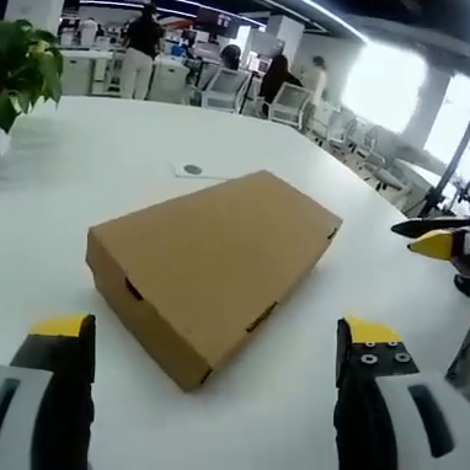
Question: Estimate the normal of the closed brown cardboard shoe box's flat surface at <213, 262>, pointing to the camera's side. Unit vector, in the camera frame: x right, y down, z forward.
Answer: (0.30, -0.74, -0.61)

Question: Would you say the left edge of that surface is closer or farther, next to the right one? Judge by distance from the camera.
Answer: closer

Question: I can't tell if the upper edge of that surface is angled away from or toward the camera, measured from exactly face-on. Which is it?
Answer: away

